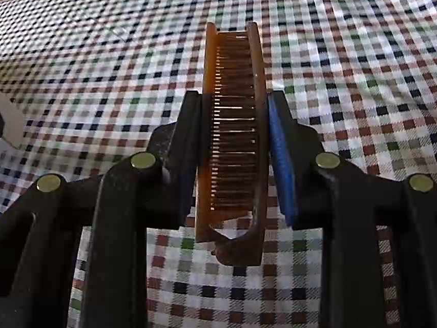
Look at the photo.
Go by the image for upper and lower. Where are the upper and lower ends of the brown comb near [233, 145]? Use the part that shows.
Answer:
[239, 22] and [226, 265]
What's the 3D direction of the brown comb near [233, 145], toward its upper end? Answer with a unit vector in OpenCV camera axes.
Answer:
x=0.07, y=-0.97, z=0.21
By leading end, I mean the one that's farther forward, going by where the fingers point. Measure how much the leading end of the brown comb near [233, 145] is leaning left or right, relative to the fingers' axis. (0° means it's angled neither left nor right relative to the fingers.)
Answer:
4° right
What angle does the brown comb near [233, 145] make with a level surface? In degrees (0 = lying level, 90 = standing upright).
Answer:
14°
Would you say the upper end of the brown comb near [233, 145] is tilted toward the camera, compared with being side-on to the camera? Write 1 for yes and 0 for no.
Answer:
0
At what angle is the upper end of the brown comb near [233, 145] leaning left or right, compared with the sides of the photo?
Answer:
3° right
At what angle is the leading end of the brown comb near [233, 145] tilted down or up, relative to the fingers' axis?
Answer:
36° up
